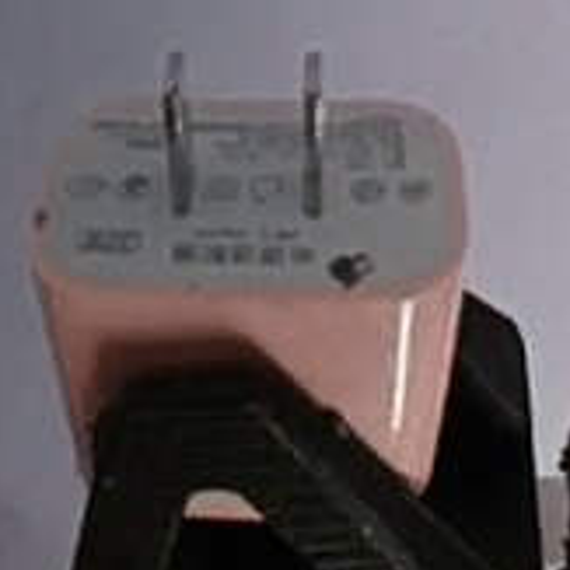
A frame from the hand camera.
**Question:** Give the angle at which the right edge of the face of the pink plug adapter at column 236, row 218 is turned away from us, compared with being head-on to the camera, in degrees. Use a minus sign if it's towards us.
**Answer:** 0

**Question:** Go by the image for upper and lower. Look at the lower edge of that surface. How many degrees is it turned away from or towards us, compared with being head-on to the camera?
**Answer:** 29° towards

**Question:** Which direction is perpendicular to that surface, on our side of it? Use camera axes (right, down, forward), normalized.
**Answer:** (0.03, -0.44, -0.90)

